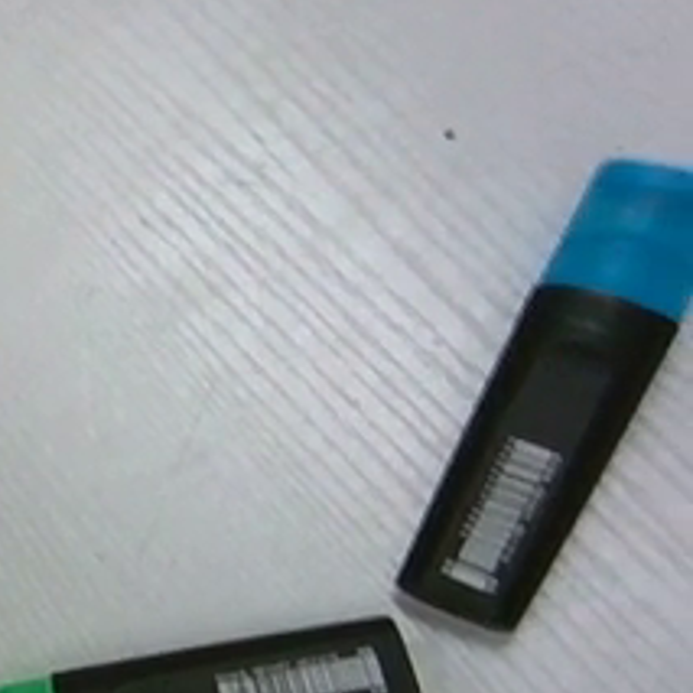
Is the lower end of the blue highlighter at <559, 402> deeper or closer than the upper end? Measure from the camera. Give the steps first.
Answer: Ends: lower <453, 615>; upper <676, 168>
Axis, upper to lower (right, down, forward): x=-0.38, y=0.88, z=-0.29
Result: Closer.
